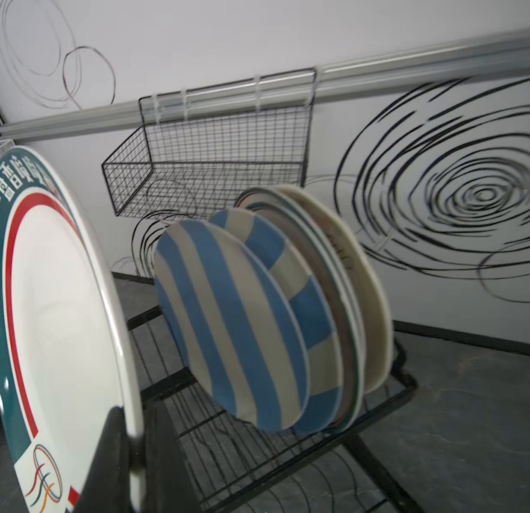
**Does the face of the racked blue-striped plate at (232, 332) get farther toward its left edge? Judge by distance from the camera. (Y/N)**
Y

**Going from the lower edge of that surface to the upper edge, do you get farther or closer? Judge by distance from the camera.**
Closer.

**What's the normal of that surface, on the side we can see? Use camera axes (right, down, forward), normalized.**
(-0.56, 0.33, -0.76)

